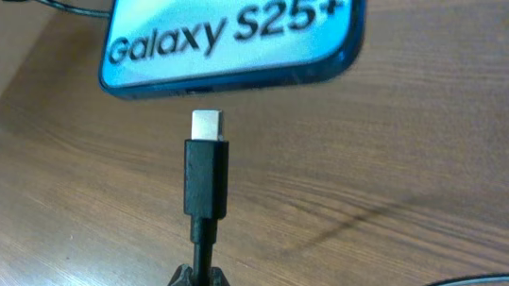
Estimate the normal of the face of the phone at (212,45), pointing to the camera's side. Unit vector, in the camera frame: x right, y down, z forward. [-0.34, -0.26, -0.90]
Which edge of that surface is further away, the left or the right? Left
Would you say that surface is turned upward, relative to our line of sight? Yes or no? Yes
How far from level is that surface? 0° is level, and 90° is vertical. 14 deg
